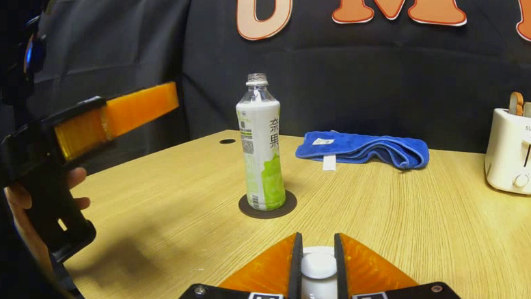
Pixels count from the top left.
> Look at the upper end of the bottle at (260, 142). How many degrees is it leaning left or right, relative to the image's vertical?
6 degrees left
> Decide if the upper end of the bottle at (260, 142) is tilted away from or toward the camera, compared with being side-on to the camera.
Toward the camera
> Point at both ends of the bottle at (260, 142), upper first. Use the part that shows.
(256, 73) and (269, 210)
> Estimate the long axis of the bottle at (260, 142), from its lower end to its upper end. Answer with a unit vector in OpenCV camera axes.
[-0.08, -0.96, -0.26]
